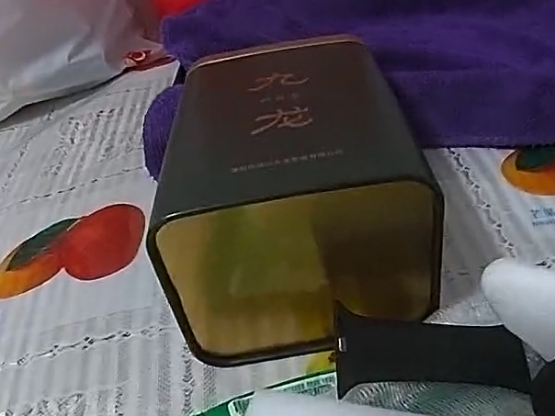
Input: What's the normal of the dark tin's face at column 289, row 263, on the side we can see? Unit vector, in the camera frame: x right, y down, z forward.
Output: [0.05, 0.57, -0.82]
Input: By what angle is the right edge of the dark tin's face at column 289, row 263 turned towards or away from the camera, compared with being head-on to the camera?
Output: 5° away
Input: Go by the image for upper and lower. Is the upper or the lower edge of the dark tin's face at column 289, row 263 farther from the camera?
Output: lower
